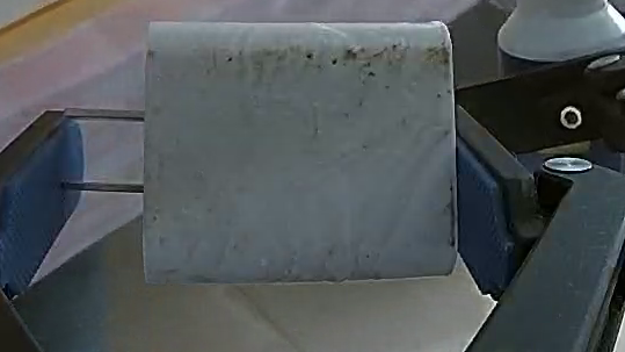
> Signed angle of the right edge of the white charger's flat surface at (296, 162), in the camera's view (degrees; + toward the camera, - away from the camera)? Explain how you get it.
Normal (right, down, forward): [0.05, 0.06, -1.00]
Result: -2
